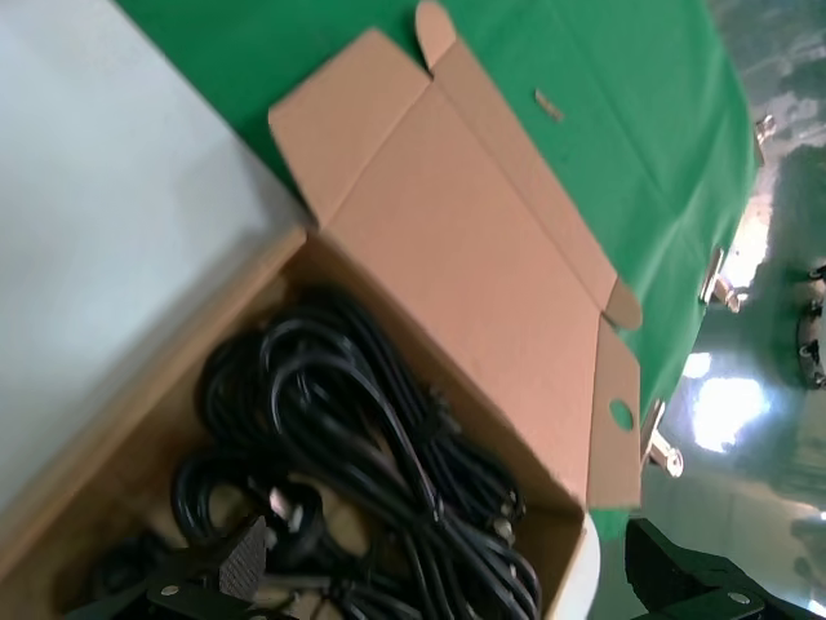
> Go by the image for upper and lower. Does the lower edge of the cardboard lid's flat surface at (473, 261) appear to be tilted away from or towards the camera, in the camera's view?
towards
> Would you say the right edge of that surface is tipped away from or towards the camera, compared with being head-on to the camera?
away
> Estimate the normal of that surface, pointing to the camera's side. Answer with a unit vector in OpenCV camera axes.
x=0.69, y=-0.31, z=-0.66
